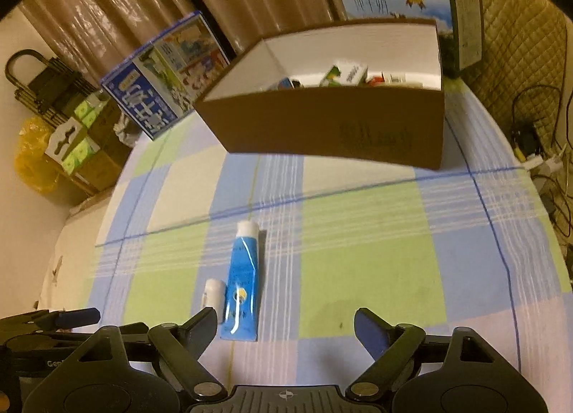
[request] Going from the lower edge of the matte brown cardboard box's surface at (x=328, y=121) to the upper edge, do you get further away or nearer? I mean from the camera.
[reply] Nearer.
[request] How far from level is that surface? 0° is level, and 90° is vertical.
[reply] 88 degrees.
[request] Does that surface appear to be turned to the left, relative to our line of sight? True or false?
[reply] True.
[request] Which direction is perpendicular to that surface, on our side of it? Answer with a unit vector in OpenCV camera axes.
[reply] (-0.37, 0.84, -0.40)
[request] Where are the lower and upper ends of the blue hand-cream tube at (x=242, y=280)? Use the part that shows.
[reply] (x=239, y=340) and (x=247, y=220)
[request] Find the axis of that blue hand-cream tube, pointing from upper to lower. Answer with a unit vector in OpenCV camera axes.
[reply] (-0.04, 0.89, -0.45)
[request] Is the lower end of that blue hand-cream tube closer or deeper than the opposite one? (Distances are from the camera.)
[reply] Closer.
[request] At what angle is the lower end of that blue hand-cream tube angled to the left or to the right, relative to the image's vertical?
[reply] 4 degrees to the left.
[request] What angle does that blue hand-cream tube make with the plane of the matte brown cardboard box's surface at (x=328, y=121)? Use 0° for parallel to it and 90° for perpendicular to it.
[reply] 70 degrees.
